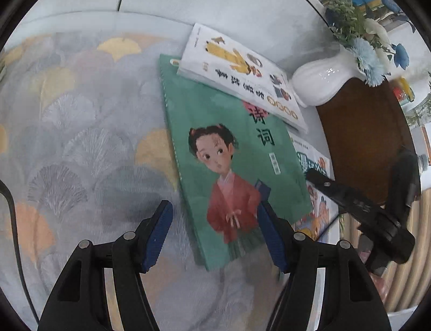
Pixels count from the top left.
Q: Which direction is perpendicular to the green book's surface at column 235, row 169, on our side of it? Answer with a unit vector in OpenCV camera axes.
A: [0.47, -0.28, -0.84]
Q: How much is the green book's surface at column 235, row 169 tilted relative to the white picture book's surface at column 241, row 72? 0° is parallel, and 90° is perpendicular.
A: 2 deg
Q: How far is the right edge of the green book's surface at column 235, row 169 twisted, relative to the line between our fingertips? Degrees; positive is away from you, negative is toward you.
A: 27
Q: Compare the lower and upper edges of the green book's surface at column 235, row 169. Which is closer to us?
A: the lower edge
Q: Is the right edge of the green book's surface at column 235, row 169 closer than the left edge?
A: no
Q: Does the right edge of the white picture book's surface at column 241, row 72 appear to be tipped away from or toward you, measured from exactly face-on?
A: away from me
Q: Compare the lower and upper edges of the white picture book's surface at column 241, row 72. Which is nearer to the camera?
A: the lower edge
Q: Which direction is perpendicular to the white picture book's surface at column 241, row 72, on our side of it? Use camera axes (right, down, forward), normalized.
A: [0.50, -0.25, -0.83]
